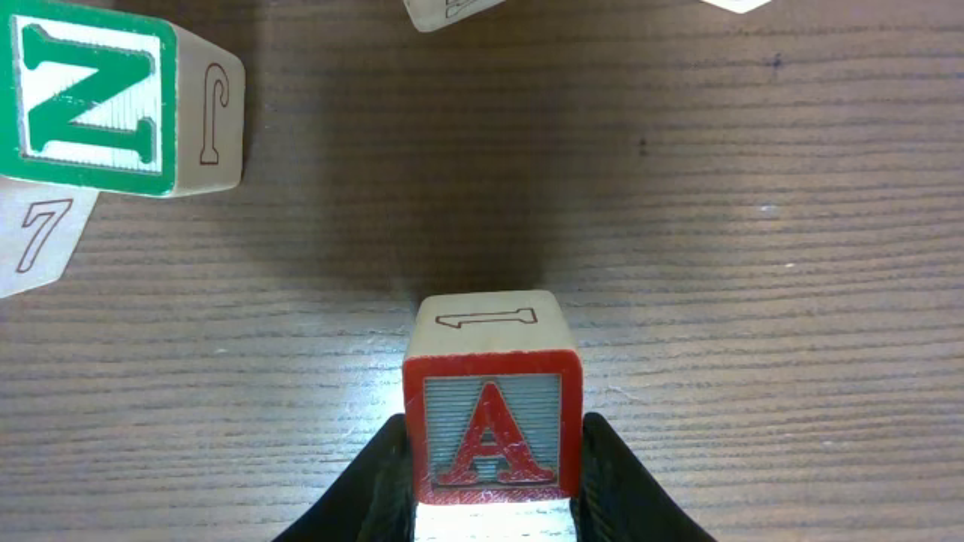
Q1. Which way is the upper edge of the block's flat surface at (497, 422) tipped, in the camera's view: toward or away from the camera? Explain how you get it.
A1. Normal (right, down, forward): (0.02, 0.19, -0.98)
Result: toward the camera

